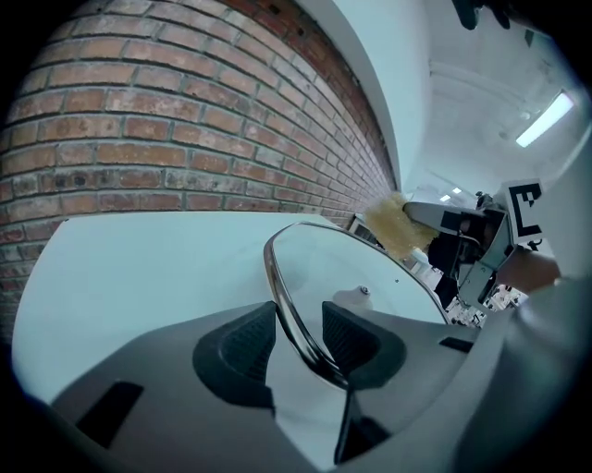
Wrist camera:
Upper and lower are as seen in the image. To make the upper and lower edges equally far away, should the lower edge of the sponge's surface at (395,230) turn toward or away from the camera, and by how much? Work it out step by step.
Normal (right, down, forward): [-0.59, 0.07, -0.81]
Result: Turn it toward the camera by 2 deg.

